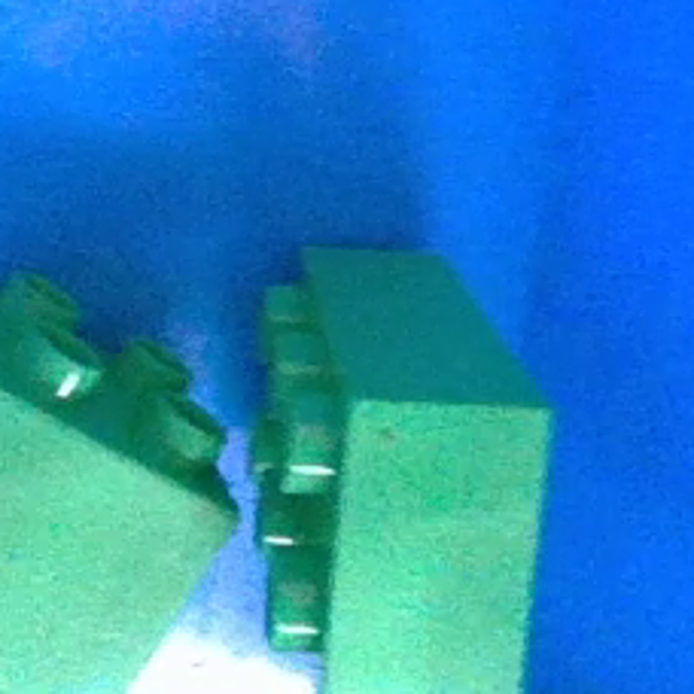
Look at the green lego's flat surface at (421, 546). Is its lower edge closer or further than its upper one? Further.
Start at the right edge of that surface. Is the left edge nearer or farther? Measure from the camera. Nearer.
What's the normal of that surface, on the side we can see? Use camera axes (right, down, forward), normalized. [0.17, 0.38, -0.91]
